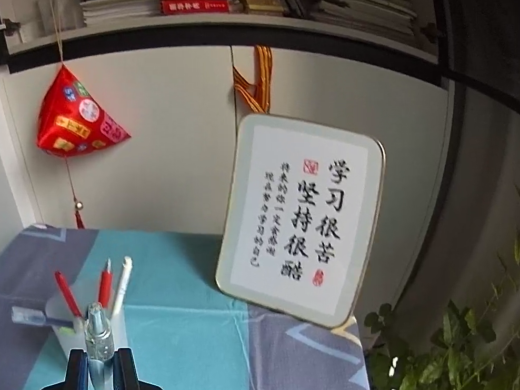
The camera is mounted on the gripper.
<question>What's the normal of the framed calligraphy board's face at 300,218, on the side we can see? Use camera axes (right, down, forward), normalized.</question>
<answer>(-0.16, -0.02, -0.99)</answer>
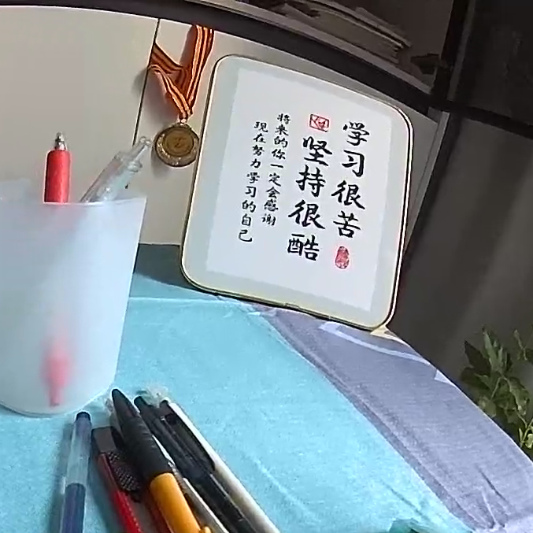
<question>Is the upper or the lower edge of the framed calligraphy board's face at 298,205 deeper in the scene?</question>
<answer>upper</answer>
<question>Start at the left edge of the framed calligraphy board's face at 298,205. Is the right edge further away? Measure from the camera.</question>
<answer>yes</answer>
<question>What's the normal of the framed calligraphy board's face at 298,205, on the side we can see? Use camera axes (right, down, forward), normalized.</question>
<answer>(0.27, -0.15, -0.95)</answer>
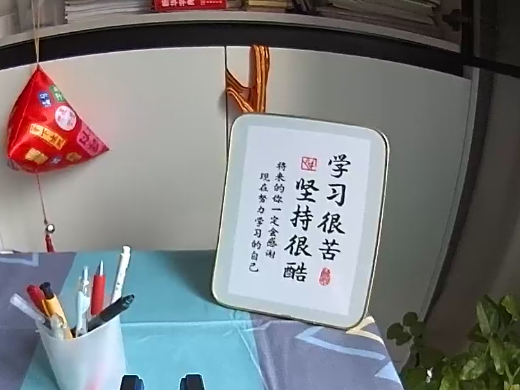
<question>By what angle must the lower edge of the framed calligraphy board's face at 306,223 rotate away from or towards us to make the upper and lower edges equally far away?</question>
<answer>turn it away from us by 1°</answer>
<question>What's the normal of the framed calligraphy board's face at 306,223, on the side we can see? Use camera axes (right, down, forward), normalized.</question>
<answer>(-0.15, -0.09, -0.98)</answer>
